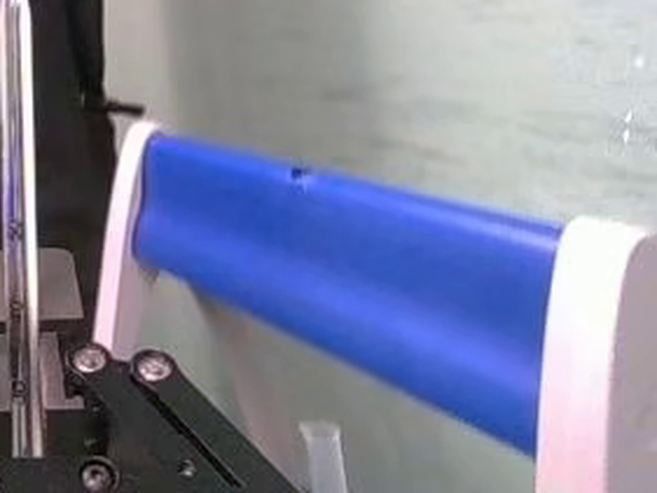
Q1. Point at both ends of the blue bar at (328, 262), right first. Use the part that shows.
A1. (562, 356) and (135, 184)

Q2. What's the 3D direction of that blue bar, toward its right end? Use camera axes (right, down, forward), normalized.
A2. x=0.62, y=0.21, z=-0.76

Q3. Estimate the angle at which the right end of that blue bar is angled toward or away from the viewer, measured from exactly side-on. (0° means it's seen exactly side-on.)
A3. 52° toward.

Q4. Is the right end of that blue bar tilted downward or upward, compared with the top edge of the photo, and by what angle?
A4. 22° down.

